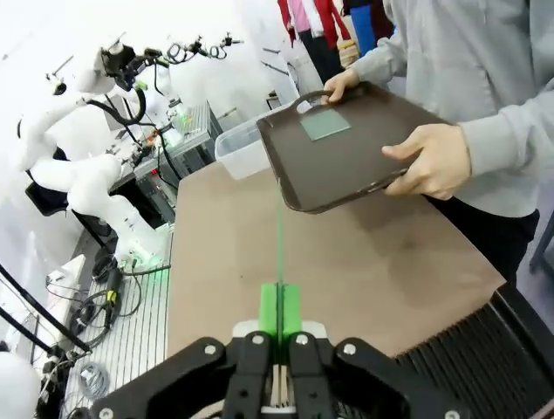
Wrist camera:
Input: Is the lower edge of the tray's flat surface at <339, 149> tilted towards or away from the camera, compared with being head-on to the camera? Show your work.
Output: Normal (right, down, forward): (-0.34, -0.75, -0.57)
Result: Towards
